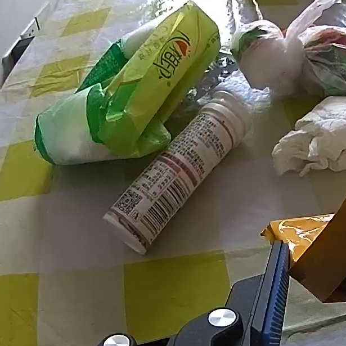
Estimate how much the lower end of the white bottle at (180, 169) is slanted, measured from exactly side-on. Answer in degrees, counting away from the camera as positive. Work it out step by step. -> Ends: lower (121, 239); upper (243, 101)
Axis, upper to lower (right, down, forward): (-0.62, 0.69, -0.38)
Result: -25
